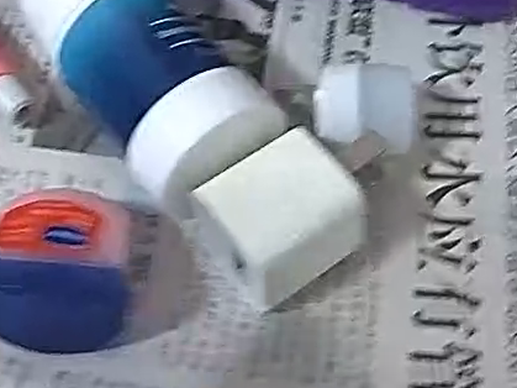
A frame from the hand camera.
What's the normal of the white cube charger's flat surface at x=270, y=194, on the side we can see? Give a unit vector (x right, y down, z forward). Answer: x=-0.05, y=-0.41, z=-0.91
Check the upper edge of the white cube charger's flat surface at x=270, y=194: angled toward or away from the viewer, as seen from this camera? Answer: Away from the viewer
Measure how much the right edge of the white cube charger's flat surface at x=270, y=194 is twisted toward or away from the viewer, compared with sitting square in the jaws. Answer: 1 deg away from the viewer
